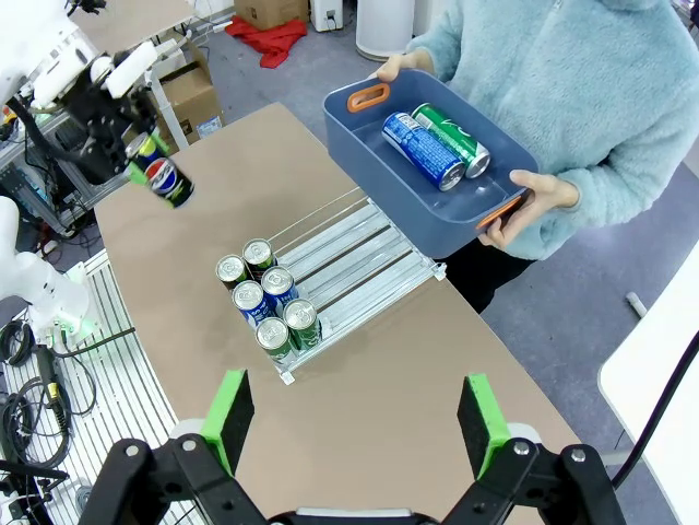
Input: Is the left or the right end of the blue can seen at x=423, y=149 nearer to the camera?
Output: the right end
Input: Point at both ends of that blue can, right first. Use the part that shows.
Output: x=457, y=182 and x=387, y=117
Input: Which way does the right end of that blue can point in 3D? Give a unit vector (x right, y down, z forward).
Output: x=0.57, y=0.73, z=-0.38
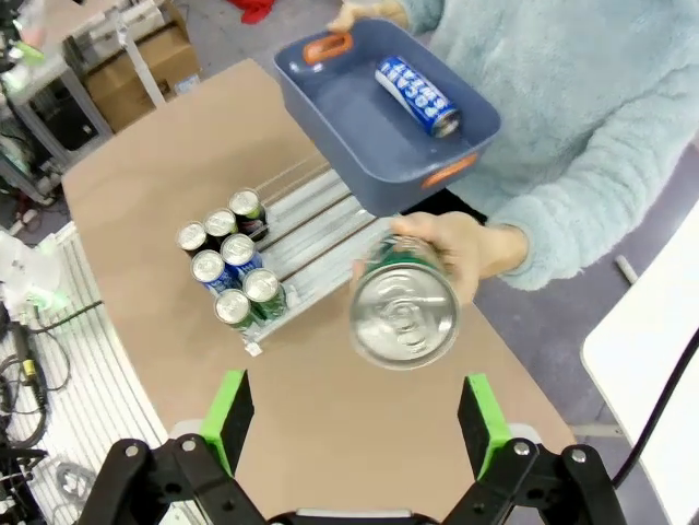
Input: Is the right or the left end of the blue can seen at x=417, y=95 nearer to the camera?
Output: the right end
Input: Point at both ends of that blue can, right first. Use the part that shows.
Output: x=453, y=131 and x=380, y=61
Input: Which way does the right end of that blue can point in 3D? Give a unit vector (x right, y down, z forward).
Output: x=0.56, y=0.78, z=-0.28
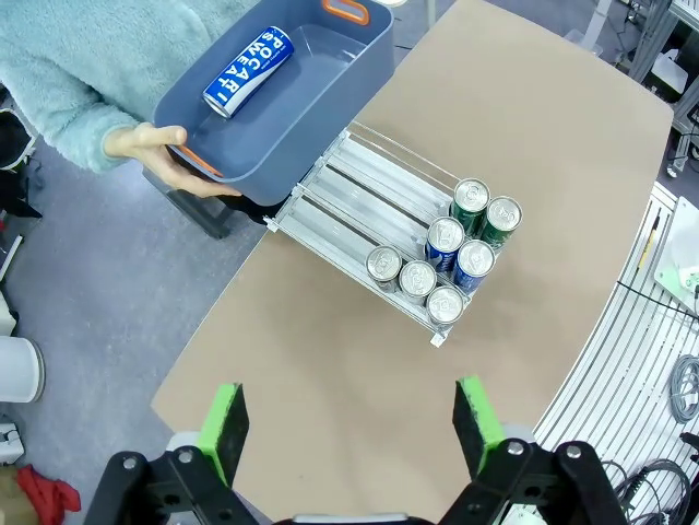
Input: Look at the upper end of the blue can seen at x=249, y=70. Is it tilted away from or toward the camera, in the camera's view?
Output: away from the camera
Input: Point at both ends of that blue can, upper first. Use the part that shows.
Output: x=285, y=33 and x=214, y=110
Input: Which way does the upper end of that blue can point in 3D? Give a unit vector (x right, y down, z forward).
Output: x=0.59, y=-0.81, z=0.08
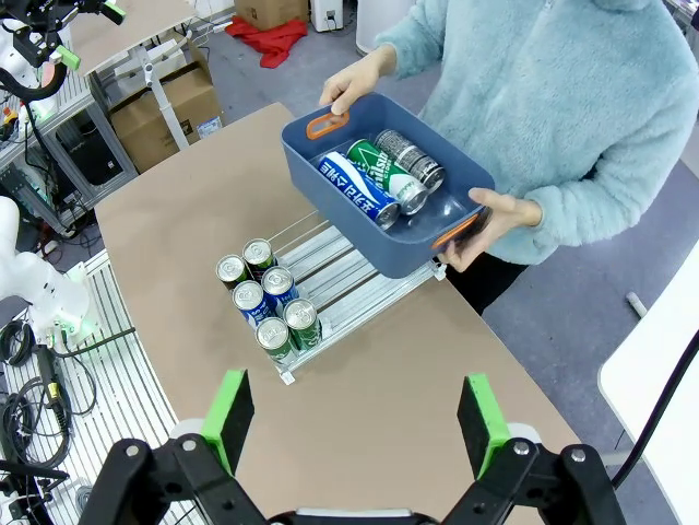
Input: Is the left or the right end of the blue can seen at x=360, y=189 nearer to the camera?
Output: the right end
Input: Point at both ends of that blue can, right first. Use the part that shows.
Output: x=396, y=220 and x=323, y=158
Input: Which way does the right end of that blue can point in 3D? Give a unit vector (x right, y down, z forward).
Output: x=0.71, y=0.67, z=-0.23
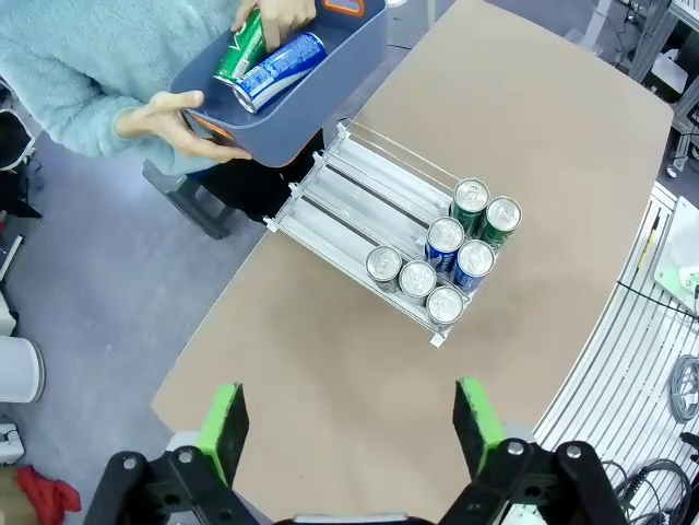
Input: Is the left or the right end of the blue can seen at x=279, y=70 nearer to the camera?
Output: the left end
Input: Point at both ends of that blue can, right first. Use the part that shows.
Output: x=320, y=40 and x=240, y=102
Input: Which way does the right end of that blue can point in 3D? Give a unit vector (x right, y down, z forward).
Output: x=0.68, y=-0.71, z=0.17
